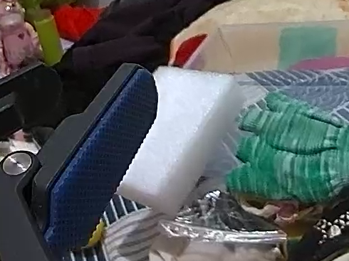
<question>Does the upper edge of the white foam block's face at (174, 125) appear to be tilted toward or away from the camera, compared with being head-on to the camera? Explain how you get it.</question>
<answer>Normal (right, down, forward): (-0.37, -0.65, -0.66)
Result: away from the camera</answer>
